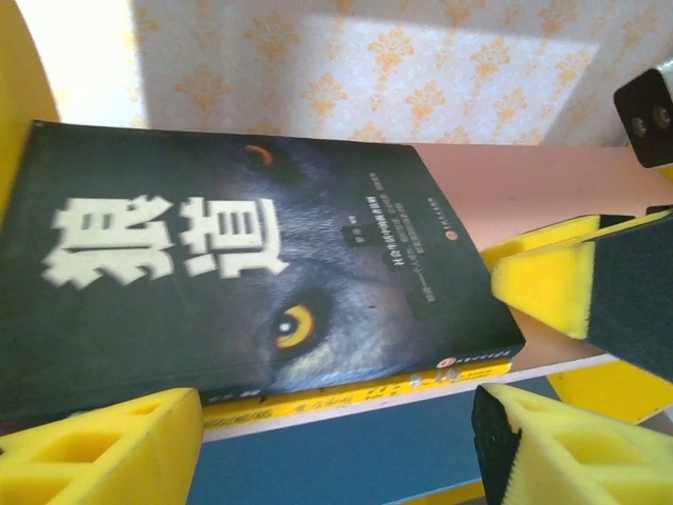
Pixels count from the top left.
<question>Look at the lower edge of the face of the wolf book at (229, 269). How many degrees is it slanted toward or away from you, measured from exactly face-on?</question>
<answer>37 degrees toward</answer>
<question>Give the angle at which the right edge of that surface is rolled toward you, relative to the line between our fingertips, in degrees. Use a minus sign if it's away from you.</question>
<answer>-16</answer>
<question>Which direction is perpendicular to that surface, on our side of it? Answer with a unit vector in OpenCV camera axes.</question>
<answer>(0.25, -0.63, -0.73)</answer>
